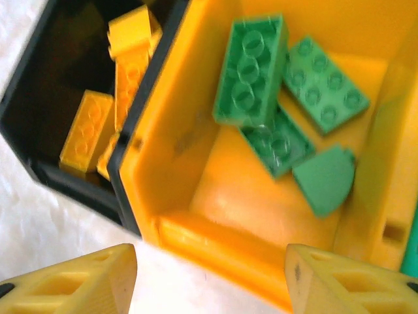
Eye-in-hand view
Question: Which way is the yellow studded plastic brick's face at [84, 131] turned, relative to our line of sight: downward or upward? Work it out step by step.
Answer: Normal (right, down, forward): [-0.26, -0.19, -0.95]
Result: up

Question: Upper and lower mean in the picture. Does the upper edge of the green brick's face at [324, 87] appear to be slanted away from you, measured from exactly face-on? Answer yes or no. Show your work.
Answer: Normal (right, down, forward): [-0.35, -0.18, -0.92]
Result: yes

